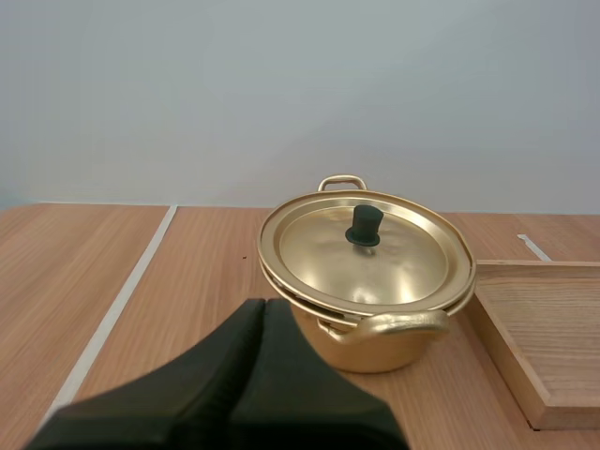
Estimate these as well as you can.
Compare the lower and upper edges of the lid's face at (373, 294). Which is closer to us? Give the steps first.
Normal (right, down, forward): (0.04, -0.85, -0.52)
Result: The lower edge.
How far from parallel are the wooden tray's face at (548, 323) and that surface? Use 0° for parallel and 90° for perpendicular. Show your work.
Normal (right, down, forward): (0.03, -0.86, -0.50)
Other normal: (0.04, -0.85, -0.52)
Result: 2 degrees.
